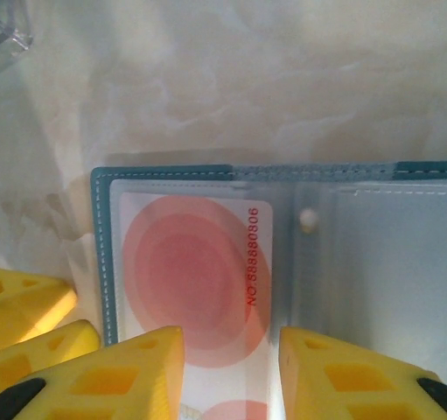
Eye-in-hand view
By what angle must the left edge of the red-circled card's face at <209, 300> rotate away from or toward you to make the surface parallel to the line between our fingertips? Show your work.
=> Normal (right, down, forward): x=-0.50, y=0.12, z=-0.86
Line between the fingertips: x=1.00, y=0.00, z=-0.02
Result: turn it toward me by 29 deg
